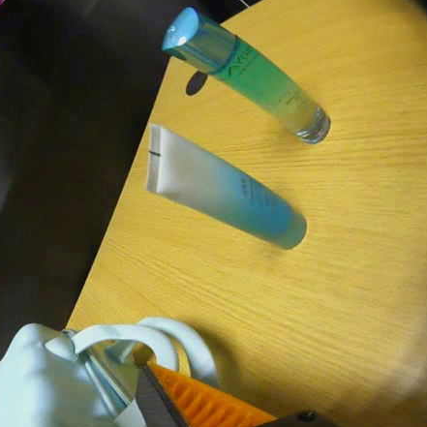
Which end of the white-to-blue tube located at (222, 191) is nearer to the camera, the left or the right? the left end
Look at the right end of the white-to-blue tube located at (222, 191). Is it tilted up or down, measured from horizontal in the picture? down
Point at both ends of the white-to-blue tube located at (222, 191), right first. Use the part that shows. (302, 239) and (136, 149)
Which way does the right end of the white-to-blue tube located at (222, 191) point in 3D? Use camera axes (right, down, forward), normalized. (0.68, 0.35, 0.65)
